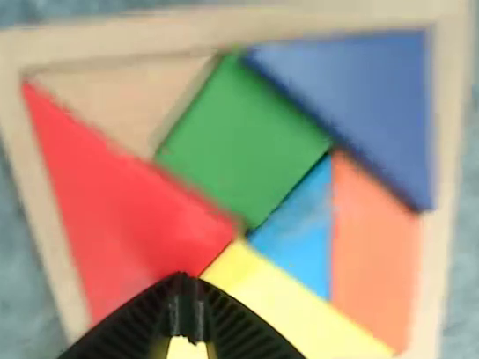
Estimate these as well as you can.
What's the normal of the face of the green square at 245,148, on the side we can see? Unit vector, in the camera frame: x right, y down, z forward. [0.03, 0.28, -0.96]
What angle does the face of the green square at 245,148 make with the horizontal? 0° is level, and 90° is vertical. 2 degrees.
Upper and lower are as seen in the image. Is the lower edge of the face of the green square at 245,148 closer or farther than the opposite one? Farther.
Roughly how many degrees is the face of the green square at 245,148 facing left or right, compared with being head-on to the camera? Right by 2 degrees.
